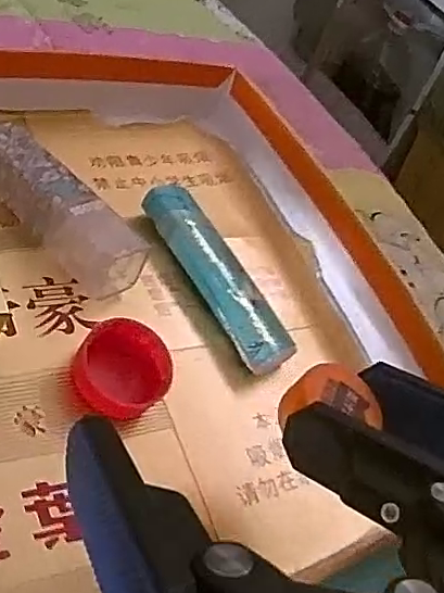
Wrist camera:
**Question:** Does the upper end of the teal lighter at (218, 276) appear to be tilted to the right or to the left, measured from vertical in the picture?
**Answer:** to the left

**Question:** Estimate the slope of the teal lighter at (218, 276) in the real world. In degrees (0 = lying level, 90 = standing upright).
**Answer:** 4°

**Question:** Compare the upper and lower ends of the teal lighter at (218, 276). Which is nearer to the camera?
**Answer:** the lower end

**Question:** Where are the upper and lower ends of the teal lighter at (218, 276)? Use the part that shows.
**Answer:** (154, 186) and (277, 368)

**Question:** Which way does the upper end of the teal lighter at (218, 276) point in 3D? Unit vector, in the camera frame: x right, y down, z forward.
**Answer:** (-0.54, -0.79, 0.30)

